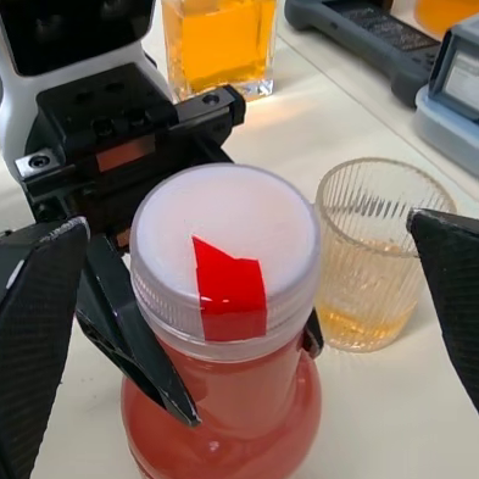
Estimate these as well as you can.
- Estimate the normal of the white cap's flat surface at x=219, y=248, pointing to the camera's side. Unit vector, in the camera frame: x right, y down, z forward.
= x=0.10, y=-0.61, z=-0.79
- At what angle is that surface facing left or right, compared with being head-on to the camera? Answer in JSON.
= {"direction": "right", "degrees": 5}
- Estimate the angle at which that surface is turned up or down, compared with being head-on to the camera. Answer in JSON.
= {"direction": "up", "degrees": 37}
